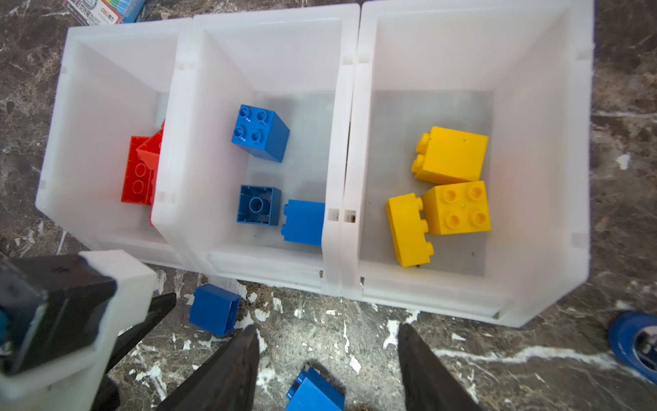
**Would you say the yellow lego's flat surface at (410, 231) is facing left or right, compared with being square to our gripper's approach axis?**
left

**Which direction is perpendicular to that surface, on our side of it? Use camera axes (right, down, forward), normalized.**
(-0.19, -0.08, -0.98)

